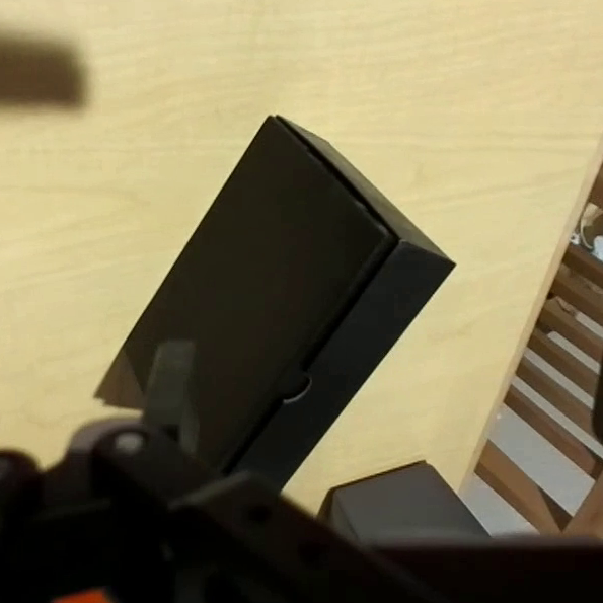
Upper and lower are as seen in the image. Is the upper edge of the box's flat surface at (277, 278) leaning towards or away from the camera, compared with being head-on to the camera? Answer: away from the camera
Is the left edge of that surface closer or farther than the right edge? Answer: farther
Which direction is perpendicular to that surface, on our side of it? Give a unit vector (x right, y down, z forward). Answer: [-0.71, -0.25, -0.66]
